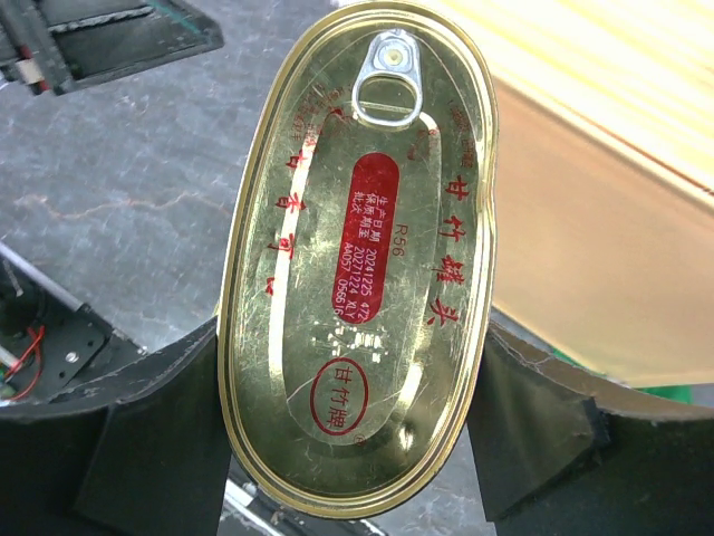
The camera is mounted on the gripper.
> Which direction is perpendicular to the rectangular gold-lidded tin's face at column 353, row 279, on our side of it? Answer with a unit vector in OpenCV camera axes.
x=0.00, y=-0.18, z=-0.98
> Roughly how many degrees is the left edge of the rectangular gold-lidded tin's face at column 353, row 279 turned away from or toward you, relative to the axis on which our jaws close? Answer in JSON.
{"direction": "away", "degrees": 1}
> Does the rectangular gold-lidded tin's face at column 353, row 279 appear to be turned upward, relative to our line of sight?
Yes.
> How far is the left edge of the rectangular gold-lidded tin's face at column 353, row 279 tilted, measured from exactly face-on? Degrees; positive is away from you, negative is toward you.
1
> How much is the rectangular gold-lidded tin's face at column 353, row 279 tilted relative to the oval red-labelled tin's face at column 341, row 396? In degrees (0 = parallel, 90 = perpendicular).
4°.
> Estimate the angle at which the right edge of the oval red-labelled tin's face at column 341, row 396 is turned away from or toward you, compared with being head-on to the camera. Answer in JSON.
{"direction": "none", "degrees": 0}
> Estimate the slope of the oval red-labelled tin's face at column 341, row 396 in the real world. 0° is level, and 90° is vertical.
11°.
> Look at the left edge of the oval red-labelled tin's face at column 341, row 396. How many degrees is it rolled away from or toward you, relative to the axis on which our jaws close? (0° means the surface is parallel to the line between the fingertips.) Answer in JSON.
{"direction": "toward", "degrees": 1}
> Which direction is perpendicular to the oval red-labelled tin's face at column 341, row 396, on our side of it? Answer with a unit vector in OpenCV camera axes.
x=0.03, y=-0.13, z=-0.99
